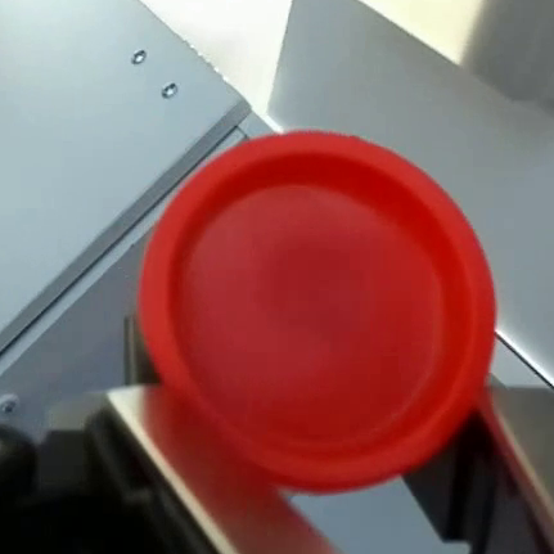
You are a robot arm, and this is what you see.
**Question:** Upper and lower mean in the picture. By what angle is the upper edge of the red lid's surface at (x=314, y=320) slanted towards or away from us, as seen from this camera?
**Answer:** 10° away

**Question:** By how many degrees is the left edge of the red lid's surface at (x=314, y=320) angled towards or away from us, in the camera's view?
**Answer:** 6° towards

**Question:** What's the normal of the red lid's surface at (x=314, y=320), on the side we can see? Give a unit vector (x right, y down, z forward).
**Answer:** (0.07, -0.21, -0.97)

